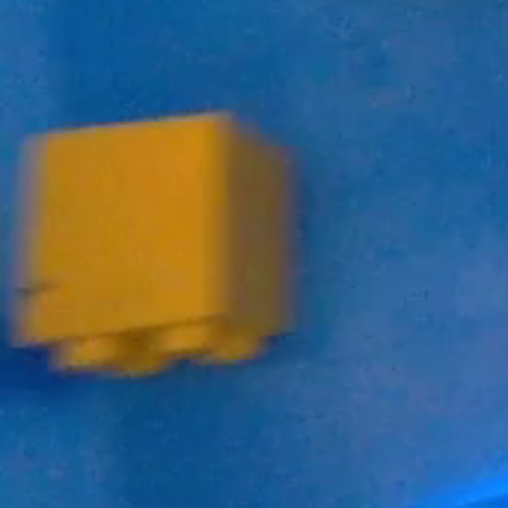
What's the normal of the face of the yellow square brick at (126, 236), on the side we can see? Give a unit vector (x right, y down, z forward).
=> x=-0.35, y=-0.13, z=-0.93
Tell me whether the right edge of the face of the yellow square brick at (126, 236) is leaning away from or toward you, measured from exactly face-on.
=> Toward
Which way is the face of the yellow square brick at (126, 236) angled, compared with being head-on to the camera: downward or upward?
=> Up
